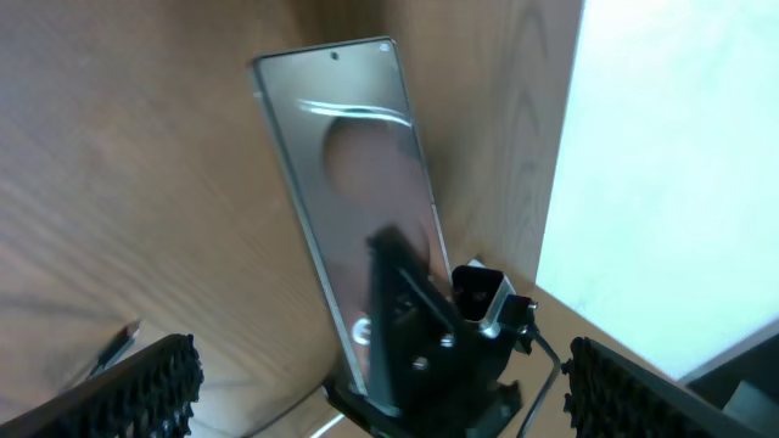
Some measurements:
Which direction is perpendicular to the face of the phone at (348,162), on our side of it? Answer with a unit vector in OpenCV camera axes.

[0.70, 0.08, -0.71]

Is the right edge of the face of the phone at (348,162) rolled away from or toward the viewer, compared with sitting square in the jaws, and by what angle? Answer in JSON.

{"direction": "away", "degrees": 45}

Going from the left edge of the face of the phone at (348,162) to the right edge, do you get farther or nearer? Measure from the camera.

Farther

